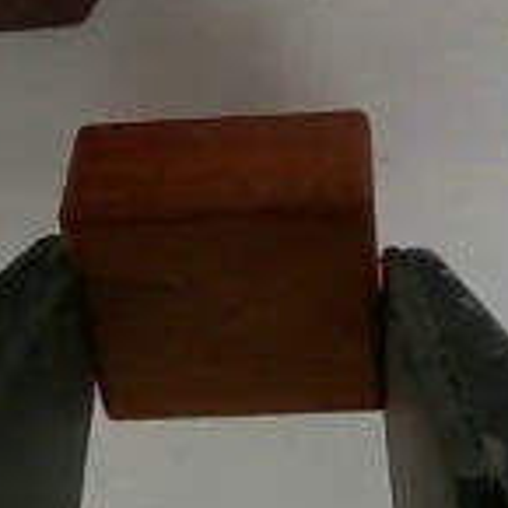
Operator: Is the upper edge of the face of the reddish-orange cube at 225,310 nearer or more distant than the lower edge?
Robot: Nearer.
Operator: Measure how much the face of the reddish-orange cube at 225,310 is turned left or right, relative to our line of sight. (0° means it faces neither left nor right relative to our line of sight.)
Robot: Left by 10°.
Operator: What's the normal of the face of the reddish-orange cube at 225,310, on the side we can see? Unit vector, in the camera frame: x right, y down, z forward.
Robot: (-0.12, 0.64, -0.76)
